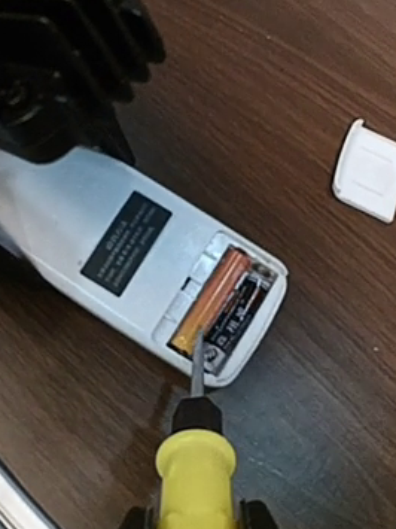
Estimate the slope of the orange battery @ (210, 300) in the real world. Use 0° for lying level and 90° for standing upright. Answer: 8°
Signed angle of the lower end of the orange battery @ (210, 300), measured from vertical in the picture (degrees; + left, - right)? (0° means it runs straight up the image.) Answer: 34
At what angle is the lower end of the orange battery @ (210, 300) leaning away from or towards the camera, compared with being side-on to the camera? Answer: 12° towards
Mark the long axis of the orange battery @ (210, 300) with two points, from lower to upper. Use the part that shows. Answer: (177, 349) and (243, 251)
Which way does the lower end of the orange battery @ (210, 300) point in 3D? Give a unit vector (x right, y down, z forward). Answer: x=-0.55, y=0.79, z=-0.26
